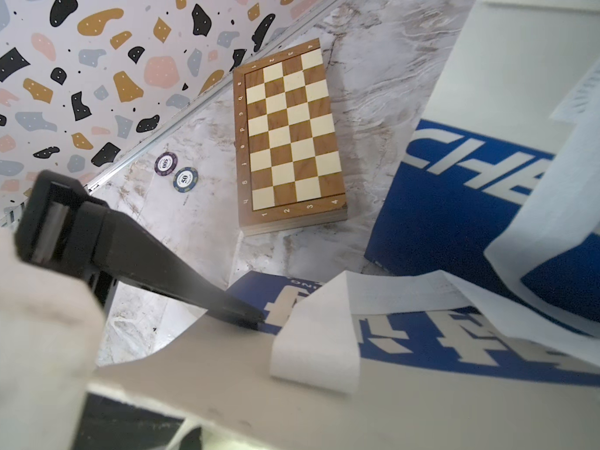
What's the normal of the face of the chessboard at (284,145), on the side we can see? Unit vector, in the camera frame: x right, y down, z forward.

x=-0.10, y=-0.41, z=-0.90

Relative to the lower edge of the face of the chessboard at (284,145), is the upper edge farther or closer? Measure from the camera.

Farther

